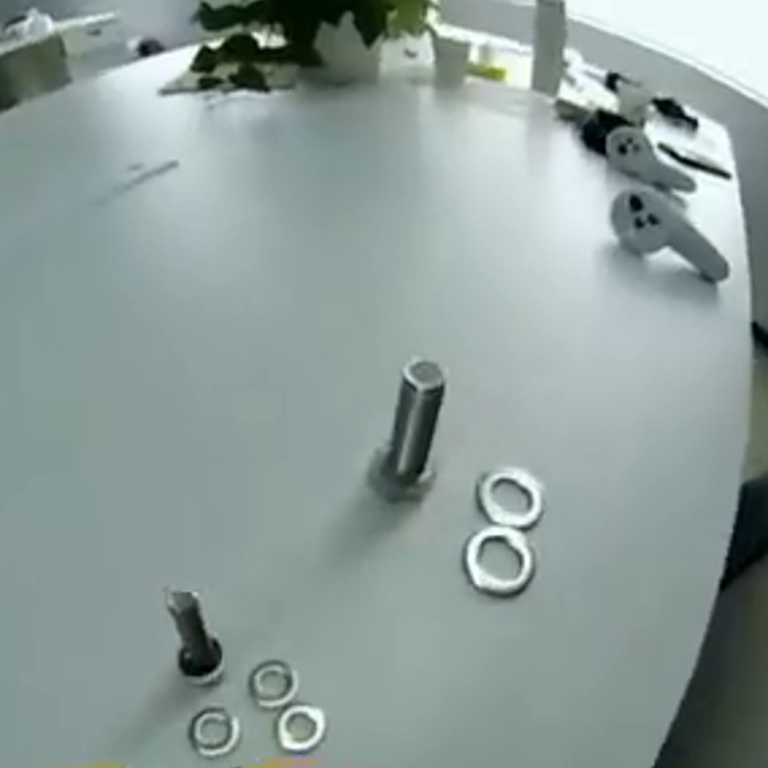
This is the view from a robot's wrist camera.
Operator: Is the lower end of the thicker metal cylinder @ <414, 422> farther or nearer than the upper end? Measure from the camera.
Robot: farther
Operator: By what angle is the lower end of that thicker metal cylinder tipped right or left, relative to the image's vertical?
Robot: left by 13 degrees
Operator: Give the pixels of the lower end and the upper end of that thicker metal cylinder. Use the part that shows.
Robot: <399, 483> and <428, 361>
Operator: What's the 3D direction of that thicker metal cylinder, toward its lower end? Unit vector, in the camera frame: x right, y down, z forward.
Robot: x=-0.14, y=0.76, z=0.63
